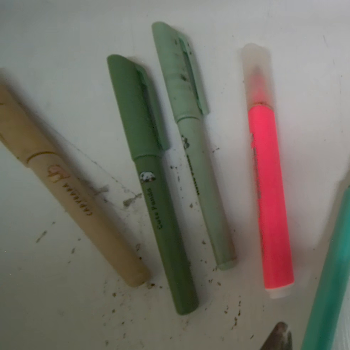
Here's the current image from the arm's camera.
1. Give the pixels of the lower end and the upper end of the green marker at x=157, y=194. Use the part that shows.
x=186, y=313 and x=124, y=55
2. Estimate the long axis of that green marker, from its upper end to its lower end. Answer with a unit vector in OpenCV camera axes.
x=0.18, y=0.93, z=-0.33
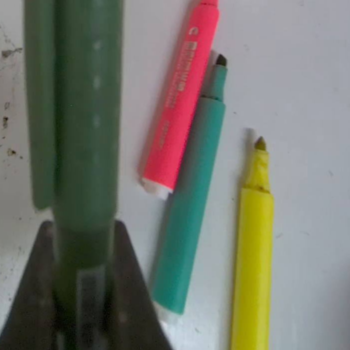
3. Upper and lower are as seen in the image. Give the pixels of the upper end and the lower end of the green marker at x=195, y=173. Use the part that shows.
x=221, y=55 and x=165, y=309
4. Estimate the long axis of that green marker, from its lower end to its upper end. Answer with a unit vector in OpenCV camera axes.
x=0.28, y=-0.96, z=0.05
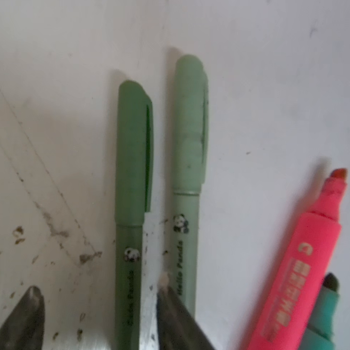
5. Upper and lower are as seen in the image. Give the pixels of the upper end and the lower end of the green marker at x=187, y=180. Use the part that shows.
x=193, y=54 and x=181, y=312
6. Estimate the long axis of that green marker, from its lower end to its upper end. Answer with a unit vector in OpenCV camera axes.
x=0.06, y=-1.00, z=0.03
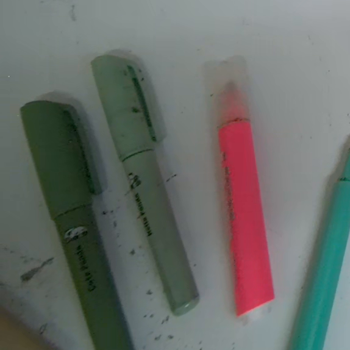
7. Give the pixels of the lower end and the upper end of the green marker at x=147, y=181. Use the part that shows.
x=185, y=312 and x=110, y=53
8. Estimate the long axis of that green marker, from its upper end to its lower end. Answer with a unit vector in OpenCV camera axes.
x=0.33, y=0.91, z=-0.24
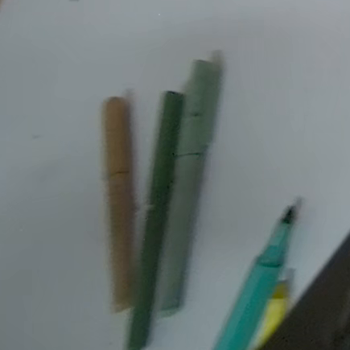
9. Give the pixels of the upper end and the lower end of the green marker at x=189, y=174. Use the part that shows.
x=208, y=55 and x=165, y=315
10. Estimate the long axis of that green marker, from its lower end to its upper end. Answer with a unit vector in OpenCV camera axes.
x=0.04, y=-1.00, z=0.08
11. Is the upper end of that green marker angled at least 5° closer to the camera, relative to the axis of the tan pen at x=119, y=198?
Yep
